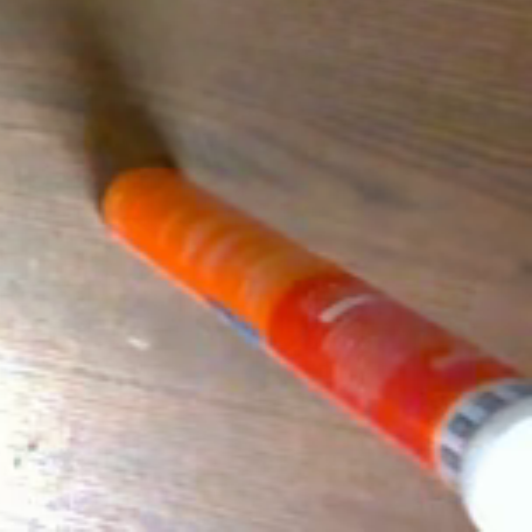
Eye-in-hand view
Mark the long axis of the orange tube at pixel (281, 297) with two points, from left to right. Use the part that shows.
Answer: (112, 184) and (497, 440)
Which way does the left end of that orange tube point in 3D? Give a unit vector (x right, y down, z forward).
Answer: [-0.53, -0.38, 0.76]
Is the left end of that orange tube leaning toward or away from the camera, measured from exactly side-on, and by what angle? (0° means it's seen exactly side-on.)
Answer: Away from the camera by 49°.
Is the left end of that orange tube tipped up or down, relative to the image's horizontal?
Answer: Up.
